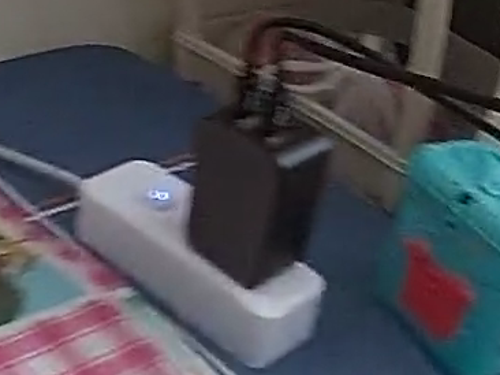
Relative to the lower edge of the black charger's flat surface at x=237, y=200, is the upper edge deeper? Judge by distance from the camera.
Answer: No
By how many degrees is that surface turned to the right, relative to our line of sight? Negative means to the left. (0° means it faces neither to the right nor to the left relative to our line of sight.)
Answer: -37
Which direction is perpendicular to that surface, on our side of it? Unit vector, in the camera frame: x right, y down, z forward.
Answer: (-0.55, 0.33, -0.76)
